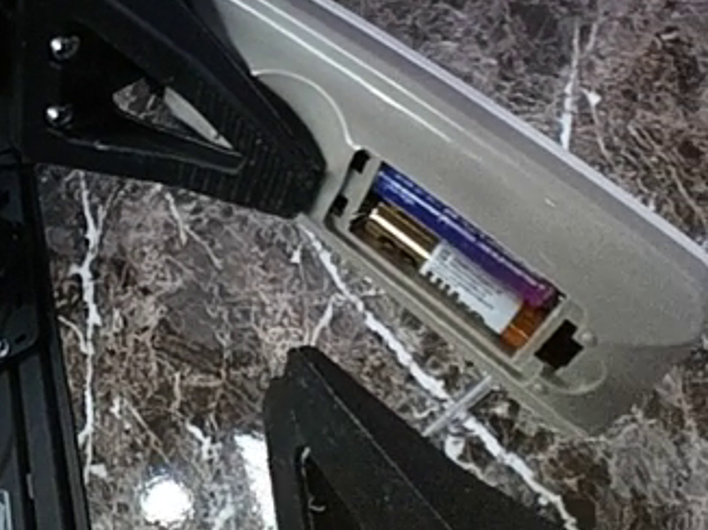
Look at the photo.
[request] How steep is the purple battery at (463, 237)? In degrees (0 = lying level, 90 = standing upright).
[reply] 25°.
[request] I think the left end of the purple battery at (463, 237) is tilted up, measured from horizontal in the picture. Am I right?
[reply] Yes.
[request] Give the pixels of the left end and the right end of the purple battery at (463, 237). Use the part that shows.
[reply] (376, 172) and (550, 303)
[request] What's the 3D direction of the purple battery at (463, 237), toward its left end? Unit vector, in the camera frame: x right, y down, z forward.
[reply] [-0.78, -0.62, 0.13]
